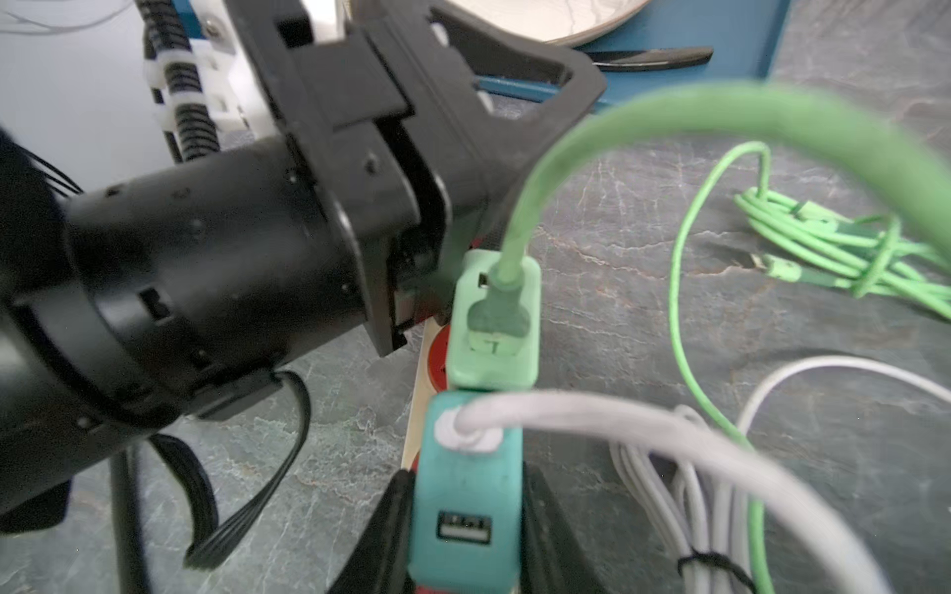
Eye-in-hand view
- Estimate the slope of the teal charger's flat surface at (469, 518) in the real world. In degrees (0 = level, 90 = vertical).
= 8 degrees
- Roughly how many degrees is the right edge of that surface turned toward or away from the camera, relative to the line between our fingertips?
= 6 degrees toward the camera
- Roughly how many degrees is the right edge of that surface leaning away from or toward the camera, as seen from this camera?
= 5 degrees toward the camera
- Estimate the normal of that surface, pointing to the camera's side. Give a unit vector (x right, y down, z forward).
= x=-0.07, y=-0.35, z=-0.93
